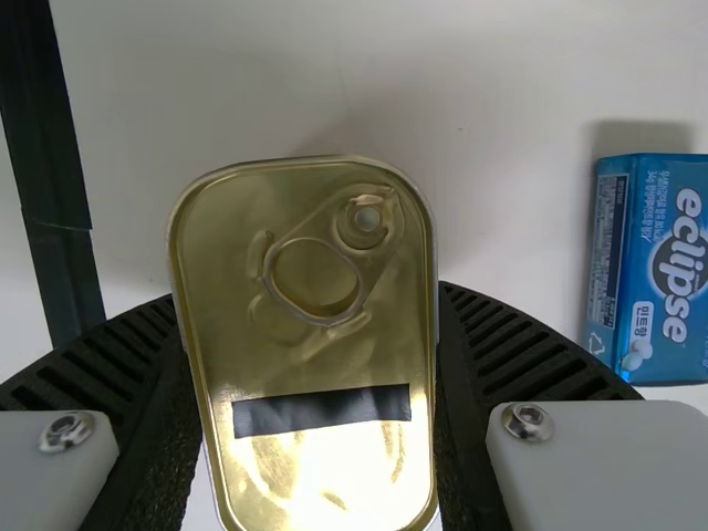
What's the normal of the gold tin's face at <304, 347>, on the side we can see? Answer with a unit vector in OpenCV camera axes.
[0.09, 0.17, -0.98]
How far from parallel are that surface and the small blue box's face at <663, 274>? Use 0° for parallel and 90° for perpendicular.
3°
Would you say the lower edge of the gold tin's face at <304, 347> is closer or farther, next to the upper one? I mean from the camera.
farther
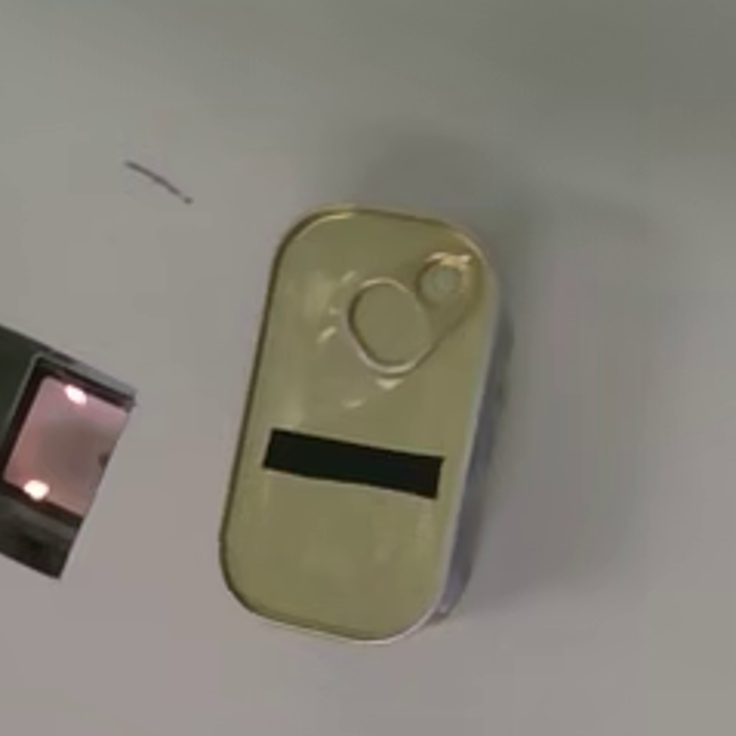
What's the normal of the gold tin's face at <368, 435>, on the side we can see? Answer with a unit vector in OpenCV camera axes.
[-0.20, -0.24, -0.95]
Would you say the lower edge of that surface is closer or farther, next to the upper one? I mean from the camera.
closer
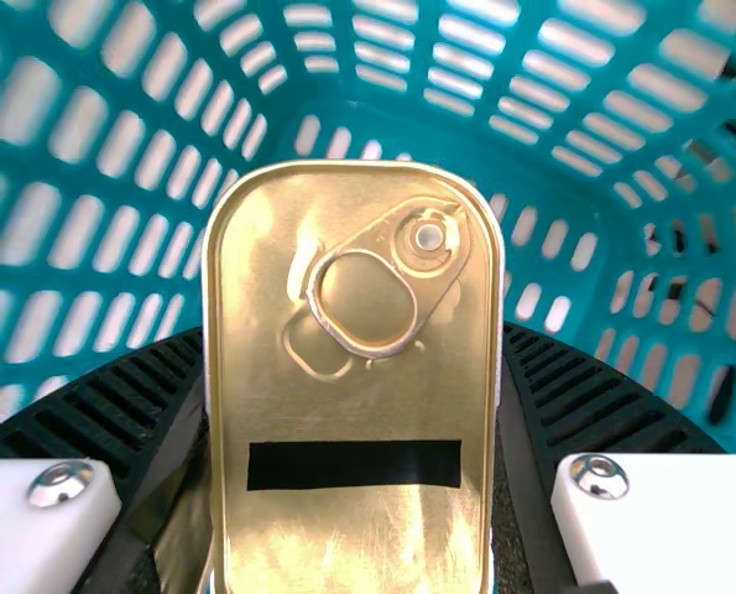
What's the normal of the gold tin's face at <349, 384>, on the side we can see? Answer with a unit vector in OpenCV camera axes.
[0.00, 0.06, -1.00]
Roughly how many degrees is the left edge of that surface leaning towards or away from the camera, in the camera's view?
away by 2°
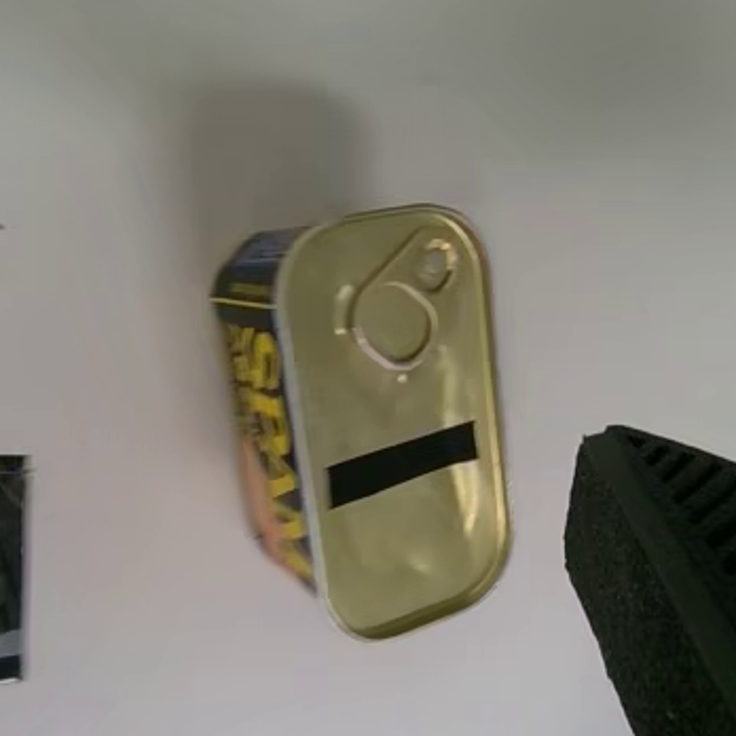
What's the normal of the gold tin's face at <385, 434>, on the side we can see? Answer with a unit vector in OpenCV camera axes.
[0.48, 0.16, -0.86]
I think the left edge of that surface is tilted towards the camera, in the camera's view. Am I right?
yes
